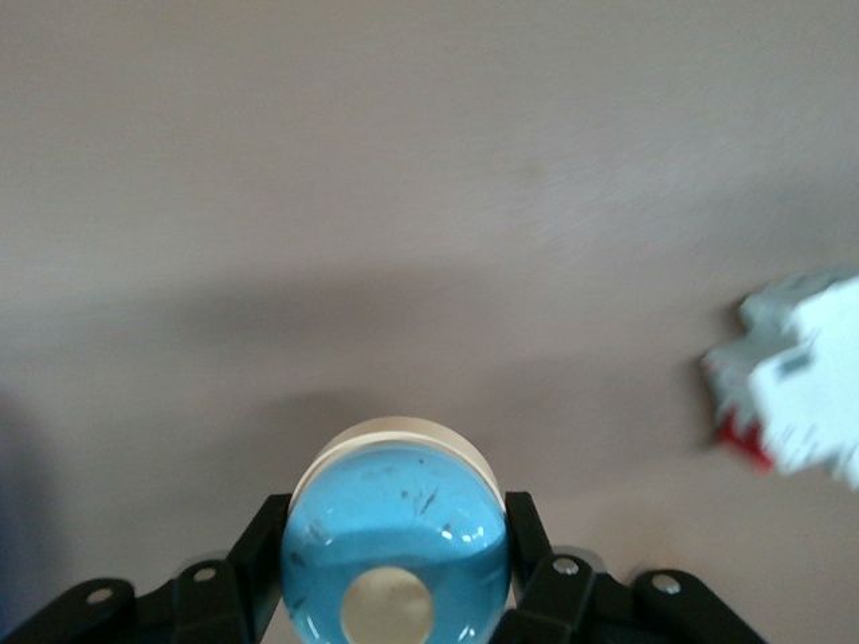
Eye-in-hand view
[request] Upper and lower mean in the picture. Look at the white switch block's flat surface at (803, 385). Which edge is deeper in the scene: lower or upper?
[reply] Lower
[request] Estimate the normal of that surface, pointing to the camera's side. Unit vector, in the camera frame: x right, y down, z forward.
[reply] x=-0.02, y=0.11, z=-0.99
